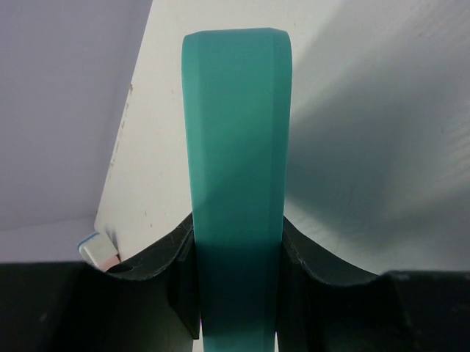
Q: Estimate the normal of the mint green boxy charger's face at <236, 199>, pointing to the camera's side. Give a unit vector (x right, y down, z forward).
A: x=-0.04, y=0.32, z=-0.95
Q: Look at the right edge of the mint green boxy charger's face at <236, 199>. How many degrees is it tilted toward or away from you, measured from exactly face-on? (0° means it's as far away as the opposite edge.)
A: toward me by 2°
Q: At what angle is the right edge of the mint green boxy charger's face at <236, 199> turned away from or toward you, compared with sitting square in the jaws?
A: toward me by 1°
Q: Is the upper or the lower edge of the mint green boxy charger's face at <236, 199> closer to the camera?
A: the upper edge
